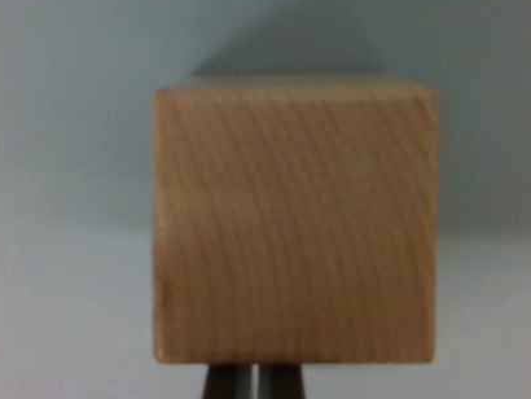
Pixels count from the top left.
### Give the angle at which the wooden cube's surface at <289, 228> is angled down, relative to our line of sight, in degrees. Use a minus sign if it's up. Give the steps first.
Normal (right, down, forward): [-0.01, 0.21, -0.98]
Result: 14

